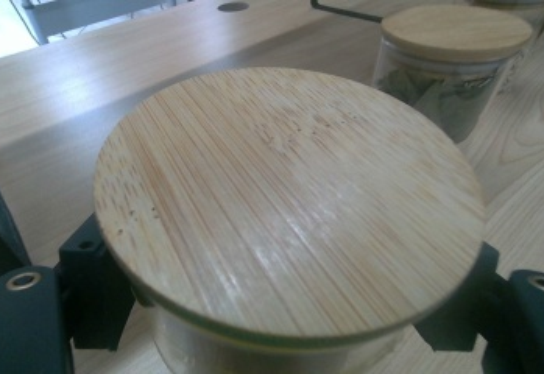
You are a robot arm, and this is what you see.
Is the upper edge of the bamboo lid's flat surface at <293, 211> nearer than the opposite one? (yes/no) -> no
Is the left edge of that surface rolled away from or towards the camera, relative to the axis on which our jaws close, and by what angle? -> 1° away
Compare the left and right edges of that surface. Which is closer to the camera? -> left
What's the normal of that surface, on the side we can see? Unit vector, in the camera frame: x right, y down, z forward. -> x=0.07, y=-0.69, z=-0.72
